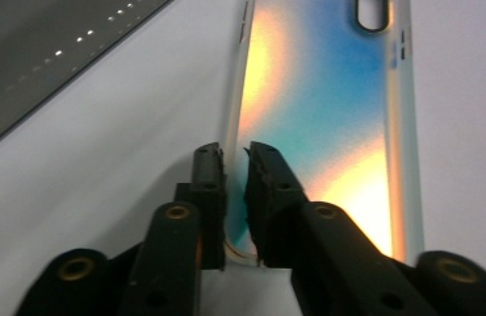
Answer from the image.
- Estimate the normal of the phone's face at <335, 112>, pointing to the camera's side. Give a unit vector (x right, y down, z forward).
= [0.14, -0.31, -0.94]
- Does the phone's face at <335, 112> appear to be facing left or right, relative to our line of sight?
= Right
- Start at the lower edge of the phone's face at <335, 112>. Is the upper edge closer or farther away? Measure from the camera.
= Farther away
